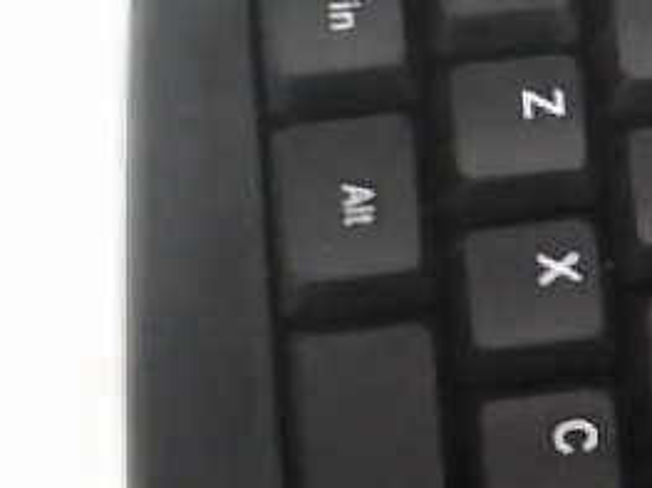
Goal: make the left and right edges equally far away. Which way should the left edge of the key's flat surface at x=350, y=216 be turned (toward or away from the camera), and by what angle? turn it toward the camera by 24°
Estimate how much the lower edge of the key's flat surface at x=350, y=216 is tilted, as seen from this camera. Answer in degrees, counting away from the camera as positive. -22
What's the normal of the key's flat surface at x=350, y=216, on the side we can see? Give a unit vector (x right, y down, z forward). [-0.40, -0.32, -0.86]
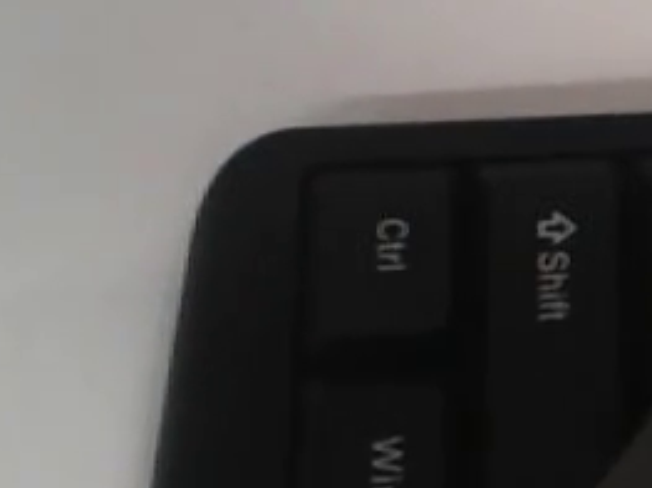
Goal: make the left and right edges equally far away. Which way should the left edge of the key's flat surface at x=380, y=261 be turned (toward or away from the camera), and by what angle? turn it toward the camera by 23°
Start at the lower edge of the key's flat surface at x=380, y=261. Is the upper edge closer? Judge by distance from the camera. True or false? false
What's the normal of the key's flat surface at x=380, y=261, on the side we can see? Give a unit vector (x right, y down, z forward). [-0.41, -0.24, -0.88]
